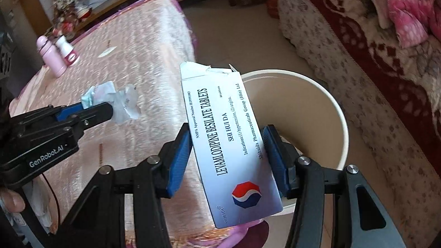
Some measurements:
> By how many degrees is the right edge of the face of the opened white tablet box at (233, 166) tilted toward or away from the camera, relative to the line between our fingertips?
Away by 3 deg.
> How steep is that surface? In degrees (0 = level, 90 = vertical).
17 deg.
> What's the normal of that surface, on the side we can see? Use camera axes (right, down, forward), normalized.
x=0.03, y=-0.30, z=-0.95
